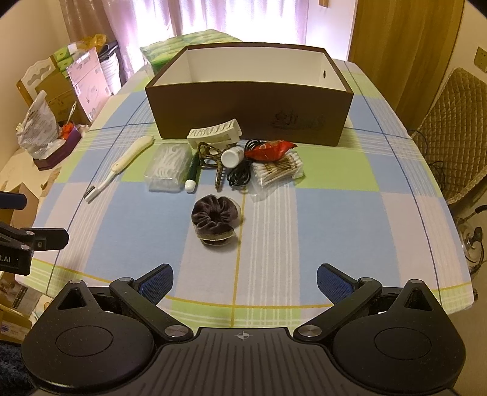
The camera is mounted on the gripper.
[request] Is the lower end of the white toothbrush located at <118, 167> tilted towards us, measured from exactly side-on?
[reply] Yes
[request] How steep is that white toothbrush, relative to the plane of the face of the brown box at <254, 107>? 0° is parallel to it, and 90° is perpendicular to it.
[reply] 68 degrees
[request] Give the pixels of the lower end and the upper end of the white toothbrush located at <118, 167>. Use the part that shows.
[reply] <87, 203> and <151, 134>
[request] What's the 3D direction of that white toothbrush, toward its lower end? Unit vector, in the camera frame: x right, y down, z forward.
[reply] (-0.47, 0.74, -0.48)
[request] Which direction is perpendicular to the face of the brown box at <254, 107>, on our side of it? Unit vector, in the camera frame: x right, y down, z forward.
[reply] (-0.11, 0.83, -0.55)
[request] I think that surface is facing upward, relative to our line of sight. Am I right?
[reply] No
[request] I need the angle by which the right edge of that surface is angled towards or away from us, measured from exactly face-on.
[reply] Towards us by 5 degrees
